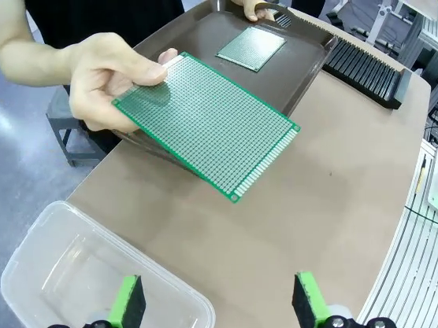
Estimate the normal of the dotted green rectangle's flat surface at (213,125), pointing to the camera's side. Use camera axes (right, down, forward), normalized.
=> (0.03, -0.45, -0.89)
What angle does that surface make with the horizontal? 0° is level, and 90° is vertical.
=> 3°
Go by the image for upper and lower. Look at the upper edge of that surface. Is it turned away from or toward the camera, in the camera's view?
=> Away from the camera
